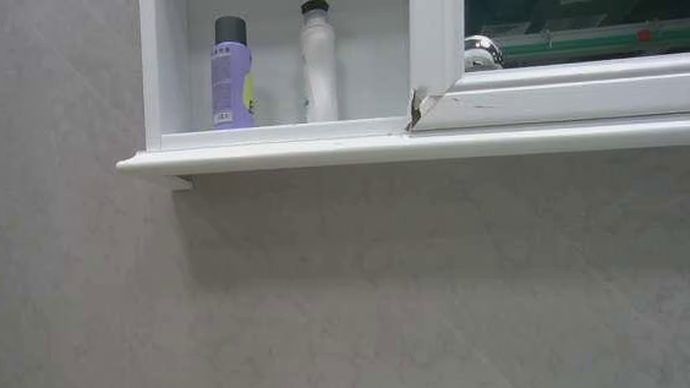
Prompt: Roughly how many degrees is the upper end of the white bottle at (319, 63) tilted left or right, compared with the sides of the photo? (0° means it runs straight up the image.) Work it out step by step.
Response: Ends: upper (315, 0); lower (323, 121)
Result: 4° left

